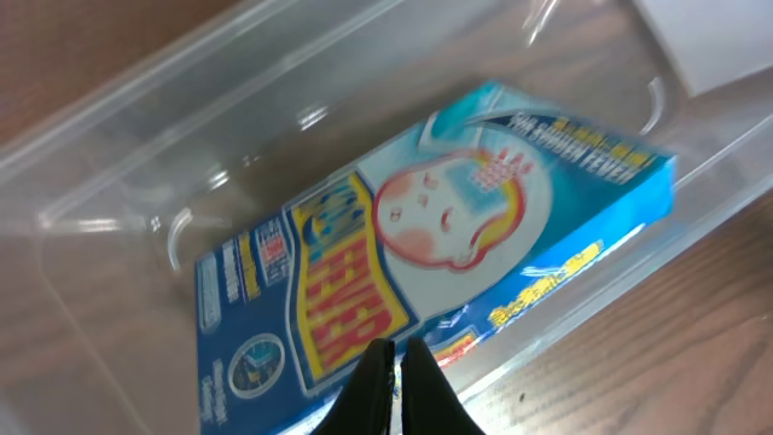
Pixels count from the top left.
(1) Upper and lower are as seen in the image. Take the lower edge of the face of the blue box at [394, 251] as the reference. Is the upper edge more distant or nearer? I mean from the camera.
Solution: more distant
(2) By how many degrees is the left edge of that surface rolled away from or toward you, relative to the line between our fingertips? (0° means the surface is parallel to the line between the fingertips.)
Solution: away by 21 degrees
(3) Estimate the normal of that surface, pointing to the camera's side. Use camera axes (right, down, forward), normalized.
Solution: (-0.35, -0.65, -0.67)
